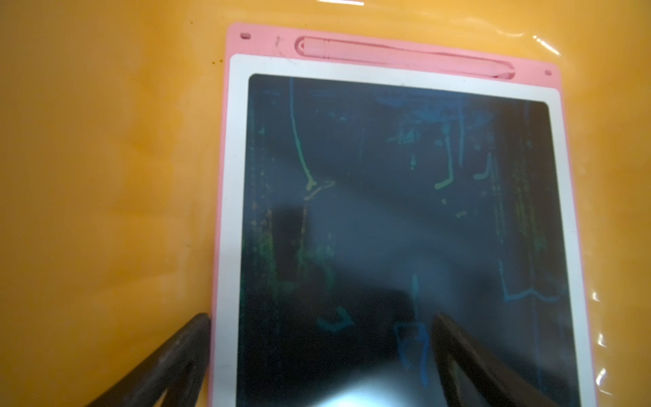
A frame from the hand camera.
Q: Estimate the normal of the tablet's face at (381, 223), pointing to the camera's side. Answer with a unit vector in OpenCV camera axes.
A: (0.16, -0.10, -0.98)
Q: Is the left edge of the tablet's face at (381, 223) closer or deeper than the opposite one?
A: closer
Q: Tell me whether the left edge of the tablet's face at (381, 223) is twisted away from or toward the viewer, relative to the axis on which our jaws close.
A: toward the viewer
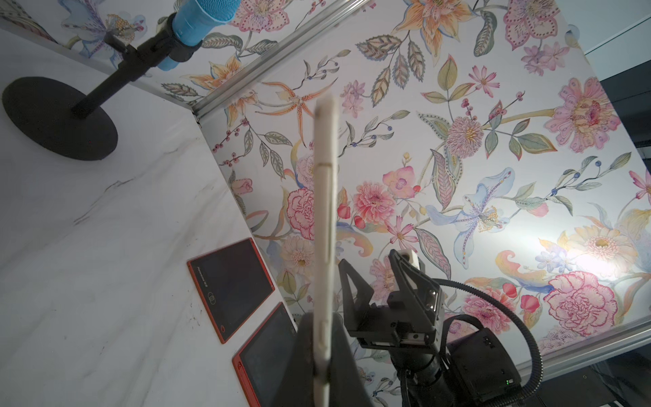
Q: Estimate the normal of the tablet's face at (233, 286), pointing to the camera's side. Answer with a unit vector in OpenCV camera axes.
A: (0.87, -0.46, -0.17)
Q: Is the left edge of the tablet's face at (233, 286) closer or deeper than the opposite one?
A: closer
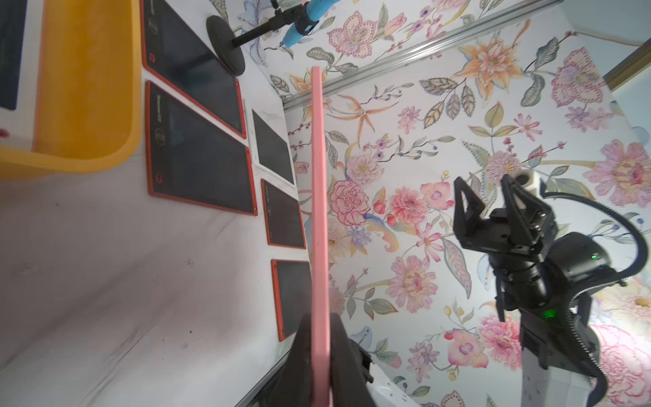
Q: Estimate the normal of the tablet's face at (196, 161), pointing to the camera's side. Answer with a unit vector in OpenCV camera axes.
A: (0.94, -0.25, -0.22)
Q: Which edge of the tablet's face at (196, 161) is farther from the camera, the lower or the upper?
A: the upper edge
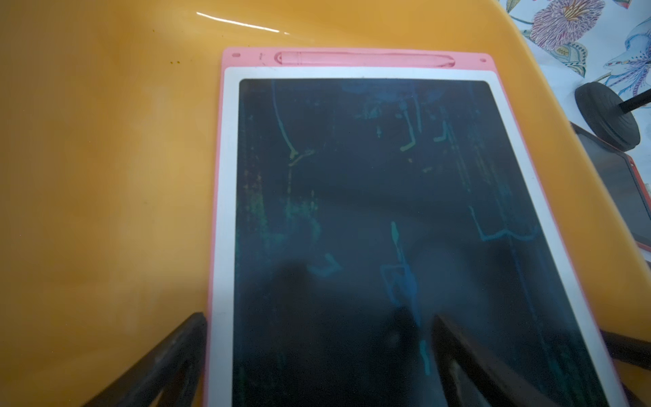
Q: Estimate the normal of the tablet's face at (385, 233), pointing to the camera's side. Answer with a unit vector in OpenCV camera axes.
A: (0.11, -0.29, -0.95)
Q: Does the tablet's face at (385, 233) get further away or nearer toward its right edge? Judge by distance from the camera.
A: further away
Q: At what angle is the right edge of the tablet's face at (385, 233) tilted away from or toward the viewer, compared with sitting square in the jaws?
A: away from the viewer by 6°
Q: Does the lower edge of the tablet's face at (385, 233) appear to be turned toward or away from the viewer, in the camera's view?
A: toward the viewer
